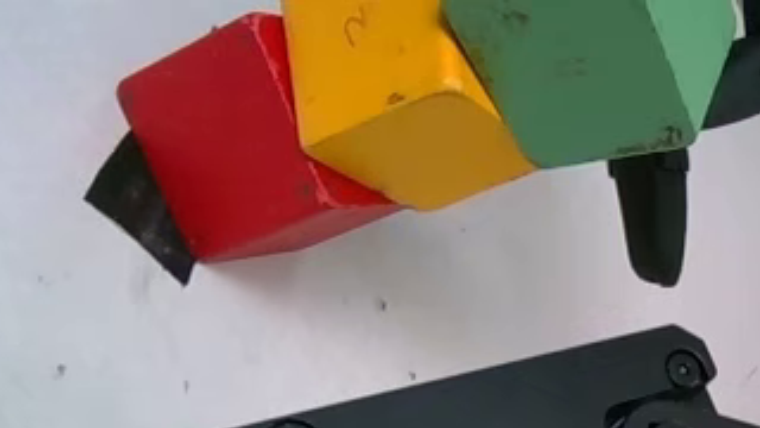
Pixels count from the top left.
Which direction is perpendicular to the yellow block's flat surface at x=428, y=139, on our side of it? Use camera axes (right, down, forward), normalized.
[0.05, 0.89, -0.46]
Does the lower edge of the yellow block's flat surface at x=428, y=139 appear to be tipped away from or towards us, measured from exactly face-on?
Away
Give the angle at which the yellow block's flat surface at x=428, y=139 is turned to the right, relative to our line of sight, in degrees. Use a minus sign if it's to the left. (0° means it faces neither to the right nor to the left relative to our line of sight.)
6
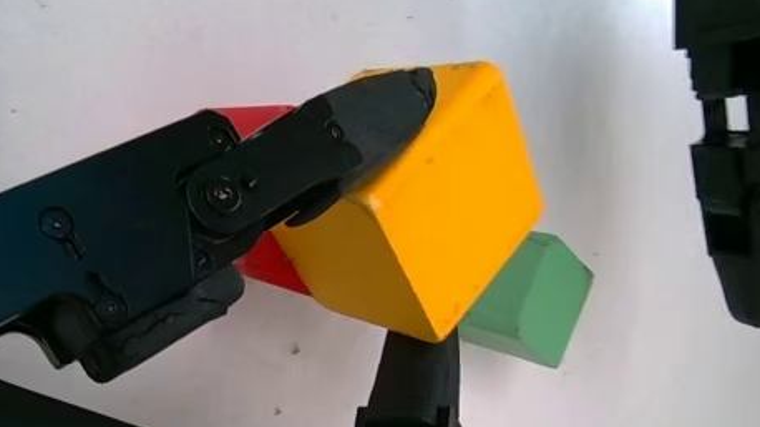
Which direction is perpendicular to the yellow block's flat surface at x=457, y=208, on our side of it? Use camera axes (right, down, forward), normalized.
[0.70, 0.07, -0.71]
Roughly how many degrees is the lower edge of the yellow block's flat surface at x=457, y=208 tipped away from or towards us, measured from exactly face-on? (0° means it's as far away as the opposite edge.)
7° away
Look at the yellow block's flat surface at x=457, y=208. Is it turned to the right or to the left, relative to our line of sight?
Right
